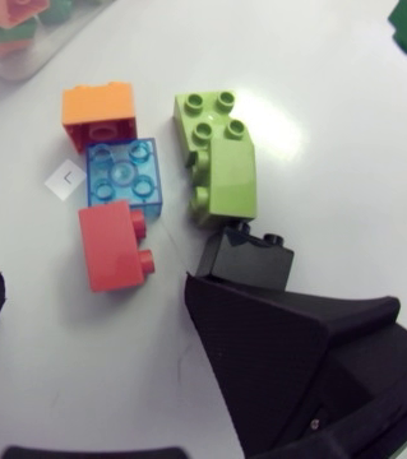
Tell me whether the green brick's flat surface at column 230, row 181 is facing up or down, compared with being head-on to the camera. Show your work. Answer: Normal (right, down, forward): (0.21, -0.18, -0.96)
Result: Up
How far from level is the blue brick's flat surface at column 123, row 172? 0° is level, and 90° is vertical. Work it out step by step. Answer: Normal (right, down, forward): (0.21, -0.21, -0.95)
Up: (0.19, -0.18, -0.97)
Result: 2 degrees
